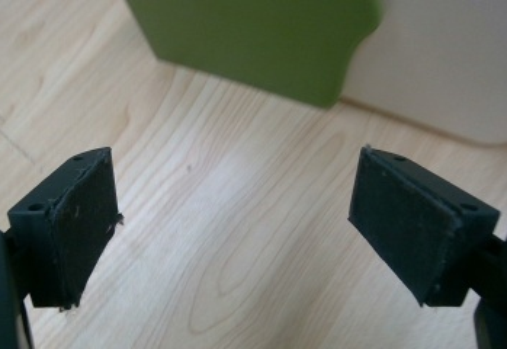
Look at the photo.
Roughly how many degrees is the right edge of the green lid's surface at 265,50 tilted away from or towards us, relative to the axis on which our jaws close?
towards us by 31°
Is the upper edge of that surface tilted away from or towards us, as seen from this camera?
towards us
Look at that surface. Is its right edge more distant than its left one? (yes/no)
no
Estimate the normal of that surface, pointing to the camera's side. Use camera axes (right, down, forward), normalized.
(-0.47, 0.81, -0.35)
